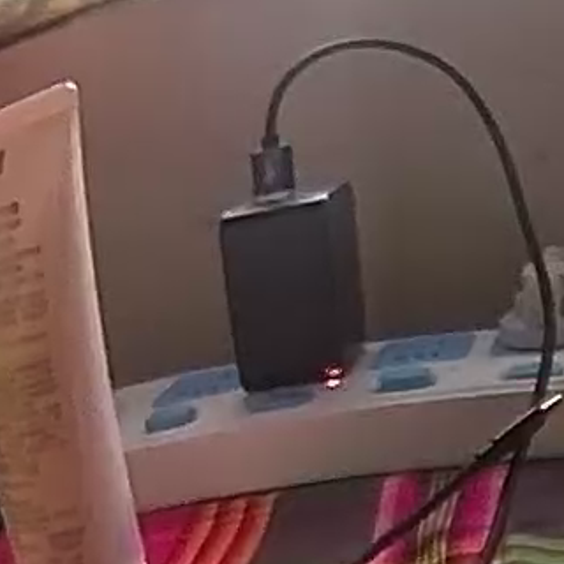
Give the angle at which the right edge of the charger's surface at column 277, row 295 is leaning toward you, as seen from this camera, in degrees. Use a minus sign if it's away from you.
4
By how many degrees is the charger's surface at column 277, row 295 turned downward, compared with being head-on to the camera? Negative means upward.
13
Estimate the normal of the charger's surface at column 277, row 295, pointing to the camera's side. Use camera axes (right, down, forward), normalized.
[-0.07, 0.21, -0.98]
